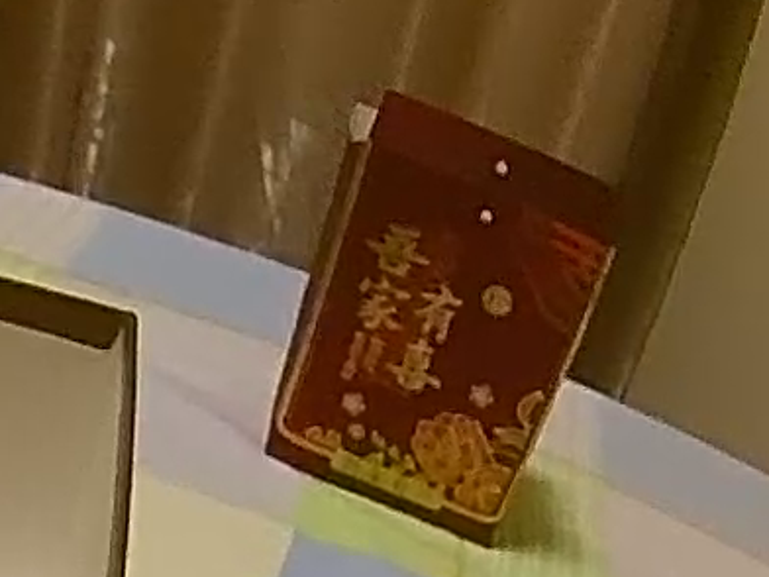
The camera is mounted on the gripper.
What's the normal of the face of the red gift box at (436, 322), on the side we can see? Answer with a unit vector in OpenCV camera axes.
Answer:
(-0.05, 0.30, -0.95)
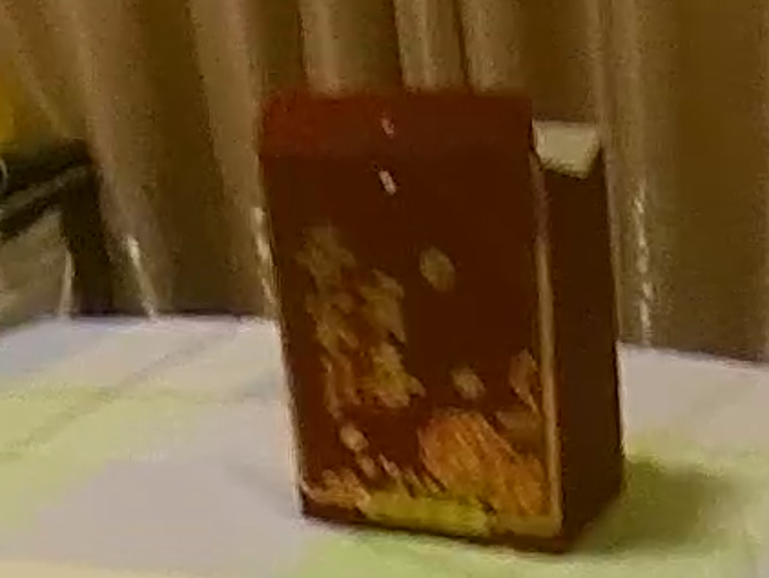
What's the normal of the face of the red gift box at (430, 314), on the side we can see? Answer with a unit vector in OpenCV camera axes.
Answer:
(-0.49, 0.26, -0.83)
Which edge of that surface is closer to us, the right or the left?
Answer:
right
